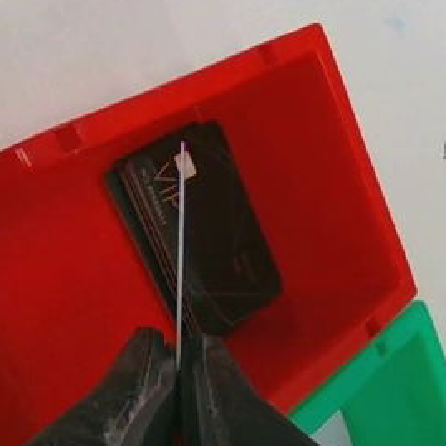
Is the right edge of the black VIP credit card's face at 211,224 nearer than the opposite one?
no

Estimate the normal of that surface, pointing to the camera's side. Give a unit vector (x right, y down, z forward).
(0.60, -0.12, -0.79)

